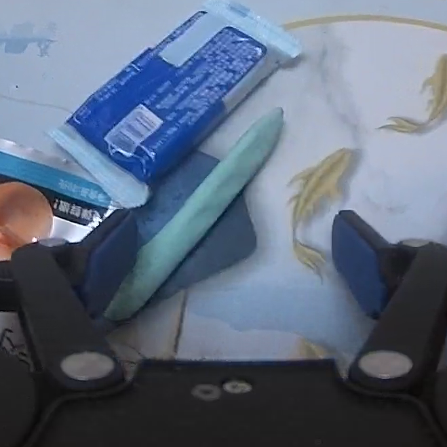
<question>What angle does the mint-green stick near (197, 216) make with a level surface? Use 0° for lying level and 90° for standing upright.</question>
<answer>0°</answer>
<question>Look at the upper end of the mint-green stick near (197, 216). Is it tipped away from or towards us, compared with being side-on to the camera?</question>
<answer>Away</answer>
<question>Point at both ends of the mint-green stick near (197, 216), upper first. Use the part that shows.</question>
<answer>(284, 111) and (109, 320)</answer>
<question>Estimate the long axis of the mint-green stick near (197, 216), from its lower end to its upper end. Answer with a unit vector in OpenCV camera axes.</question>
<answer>(0.61, -0.76, 0.24)</answer>
